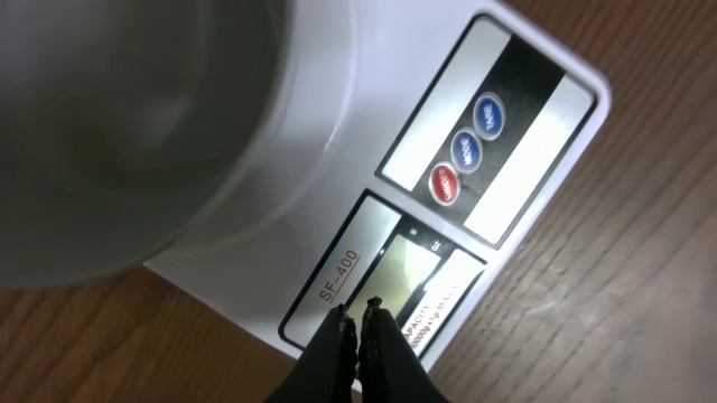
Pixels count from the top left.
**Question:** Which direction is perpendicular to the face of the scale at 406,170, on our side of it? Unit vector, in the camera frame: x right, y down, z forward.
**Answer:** (0.02, 0.17, -0.99)

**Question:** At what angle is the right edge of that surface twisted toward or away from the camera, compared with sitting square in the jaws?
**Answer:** 1° away

